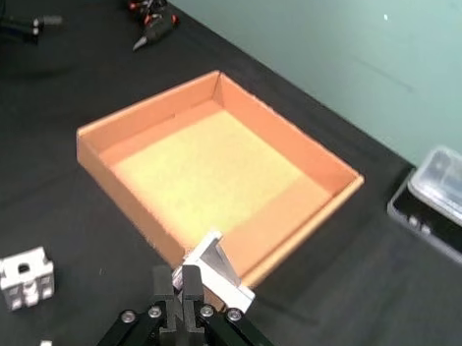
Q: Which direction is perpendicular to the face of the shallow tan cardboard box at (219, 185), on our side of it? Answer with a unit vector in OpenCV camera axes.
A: [0.29, -0.64, -0.71]
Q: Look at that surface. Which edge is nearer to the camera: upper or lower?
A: the lower edge
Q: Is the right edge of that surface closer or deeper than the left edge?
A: deeper
